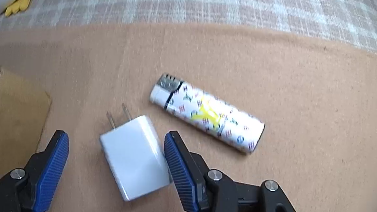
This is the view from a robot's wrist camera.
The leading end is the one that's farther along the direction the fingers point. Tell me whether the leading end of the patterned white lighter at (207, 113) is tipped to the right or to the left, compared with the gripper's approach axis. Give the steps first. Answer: Ends: left (154, 85); right (259, 141)
Axis, right to left (right, down, forward): (-0.88, -0.46, 0.14)
Fingers: (-0.34, -0.36, 0.87)
Result: To the left.
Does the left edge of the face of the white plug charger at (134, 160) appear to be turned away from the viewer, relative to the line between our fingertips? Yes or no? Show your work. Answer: Normal (right, down, forward): (0.05, -0.20, -0.98)
Line between the fingertips: (0.94, -0.02, 0.35)
Result: Yes.
